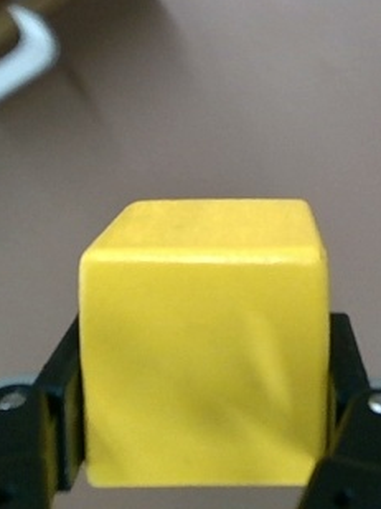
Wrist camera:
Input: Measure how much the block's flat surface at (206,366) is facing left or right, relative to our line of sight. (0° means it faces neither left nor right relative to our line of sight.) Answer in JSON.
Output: {"direction": "left", "degrees": 5}
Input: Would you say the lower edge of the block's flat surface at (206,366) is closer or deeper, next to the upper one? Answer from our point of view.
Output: Deeper.
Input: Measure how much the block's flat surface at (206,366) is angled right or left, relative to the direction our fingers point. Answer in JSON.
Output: {"direction": "left", "degrees": 1}
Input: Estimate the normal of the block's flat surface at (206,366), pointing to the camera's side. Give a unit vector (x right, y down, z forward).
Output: [-0.12, 0.26, -0.96]
